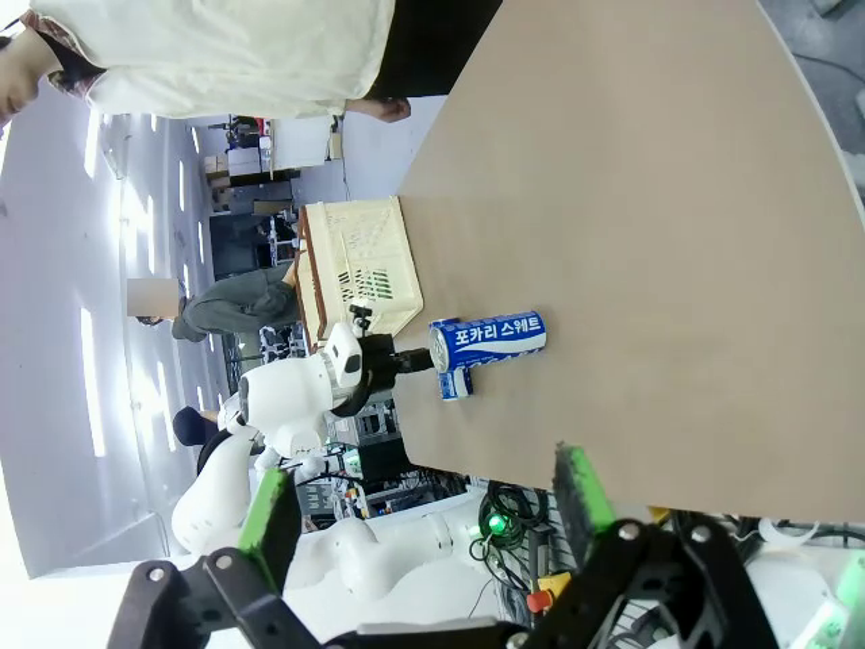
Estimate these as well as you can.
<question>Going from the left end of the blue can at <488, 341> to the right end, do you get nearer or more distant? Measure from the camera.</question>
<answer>More distant</answer>
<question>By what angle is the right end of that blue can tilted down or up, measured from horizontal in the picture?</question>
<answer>9° up</answer>
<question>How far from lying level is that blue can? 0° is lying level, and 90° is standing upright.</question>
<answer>81°</answer>
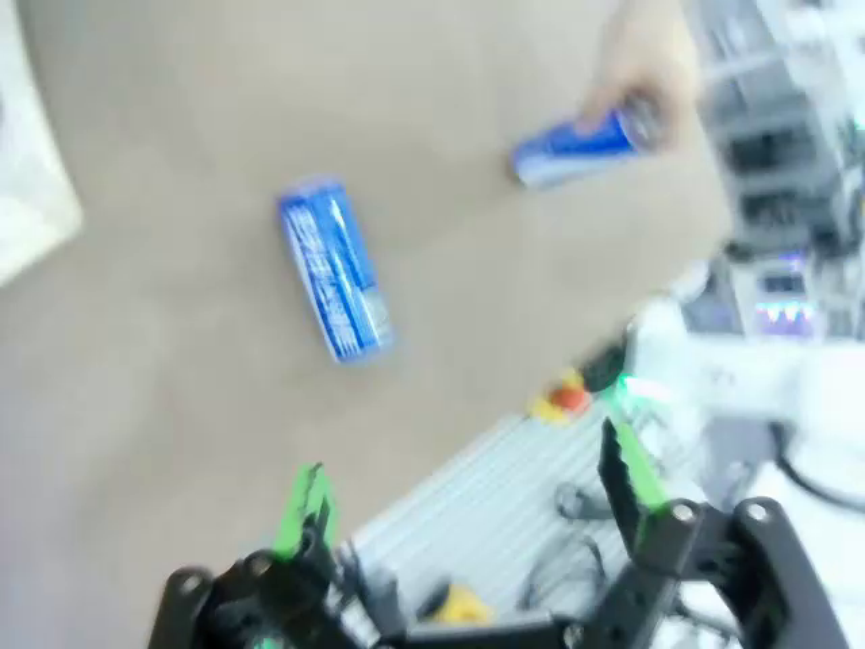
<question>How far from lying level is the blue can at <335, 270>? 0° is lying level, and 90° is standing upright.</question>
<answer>1°</answer>
